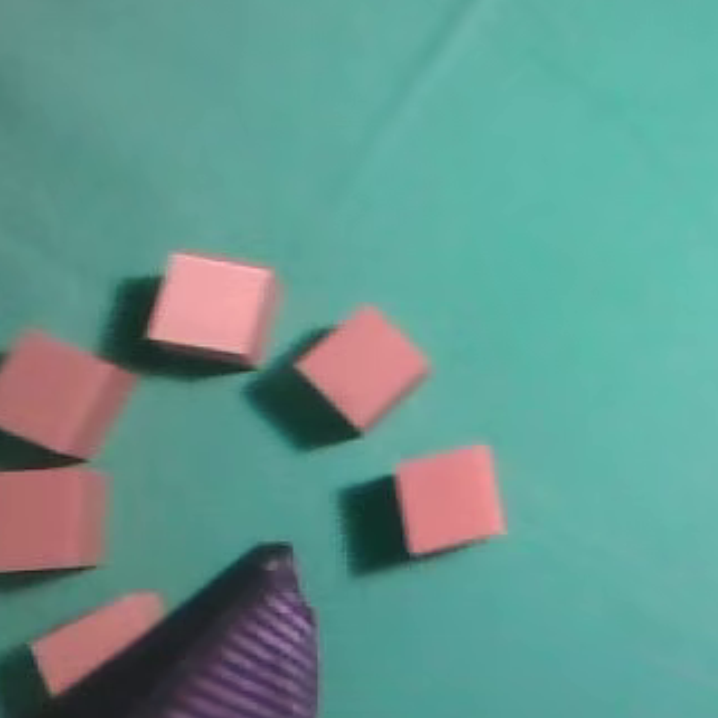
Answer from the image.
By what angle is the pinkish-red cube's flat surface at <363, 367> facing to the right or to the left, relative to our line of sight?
left by 2°
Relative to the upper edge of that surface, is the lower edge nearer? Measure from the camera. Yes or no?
yes
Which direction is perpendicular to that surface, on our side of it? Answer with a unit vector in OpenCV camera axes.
x=-0.04, y=-0.16, z=-0.99
